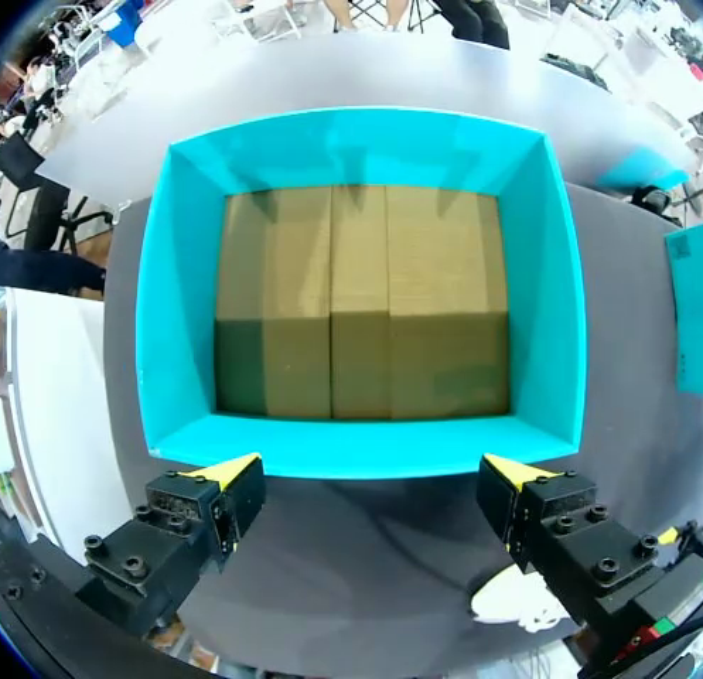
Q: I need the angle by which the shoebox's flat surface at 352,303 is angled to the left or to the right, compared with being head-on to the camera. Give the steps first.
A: Normal (right, down, forward): [-0.06, -0.02, -1.00]
Result: to the left by 3 degrees
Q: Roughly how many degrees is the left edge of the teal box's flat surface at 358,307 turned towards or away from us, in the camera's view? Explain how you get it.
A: Normal (right, down, forward): [-0.06, -0.02, -1.00]
Result: away from us by 2 degrees
